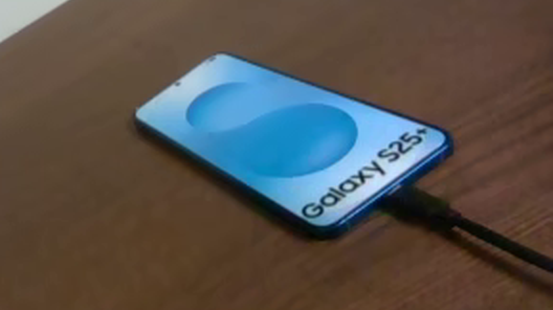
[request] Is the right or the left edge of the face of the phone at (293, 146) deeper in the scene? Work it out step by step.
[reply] Normal (right, down, forward): [-0.23, -0.71, -0.66]
Result: left
